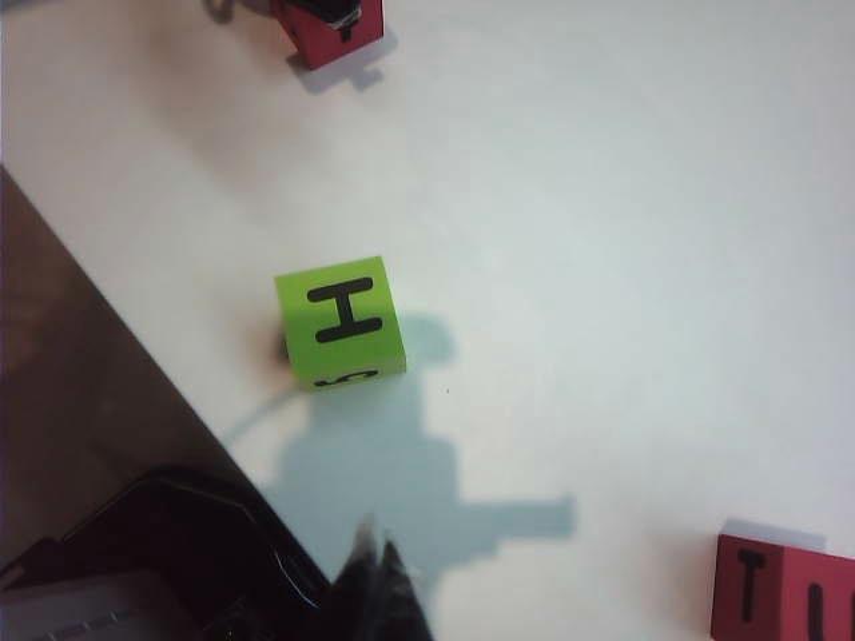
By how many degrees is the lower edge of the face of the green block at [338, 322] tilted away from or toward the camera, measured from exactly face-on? toward the camera by 14°
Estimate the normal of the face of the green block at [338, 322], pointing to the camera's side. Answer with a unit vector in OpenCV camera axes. [0.04, -0.24, -0.97]
